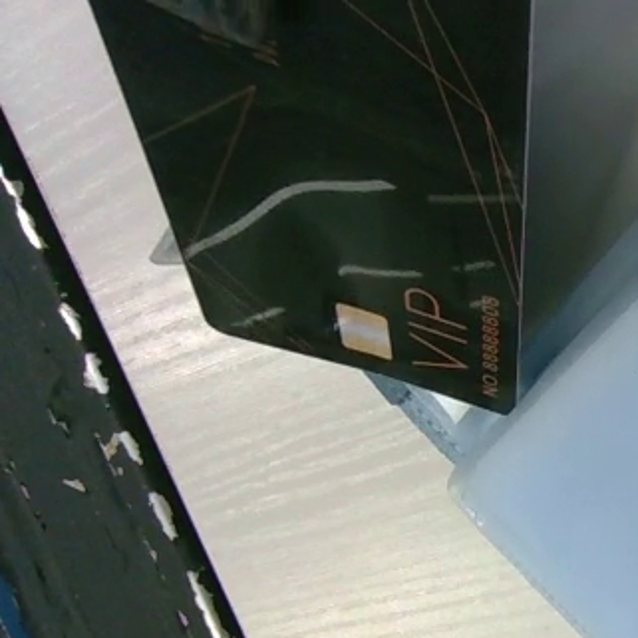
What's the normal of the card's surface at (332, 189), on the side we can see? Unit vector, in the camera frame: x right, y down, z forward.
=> (-0.40, 0.64, -0.65)
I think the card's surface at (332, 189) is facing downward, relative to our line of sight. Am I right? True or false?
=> True.
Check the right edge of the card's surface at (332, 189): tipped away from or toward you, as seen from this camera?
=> Toward.
